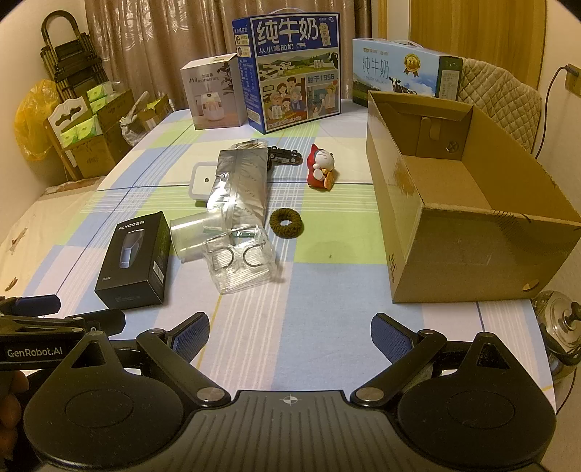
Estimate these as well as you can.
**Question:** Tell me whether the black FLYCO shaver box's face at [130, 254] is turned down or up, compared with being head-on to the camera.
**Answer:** Up

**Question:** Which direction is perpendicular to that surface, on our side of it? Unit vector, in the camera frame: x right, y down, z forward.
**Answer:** x=-0.07, y=-0.72, z=-0.69

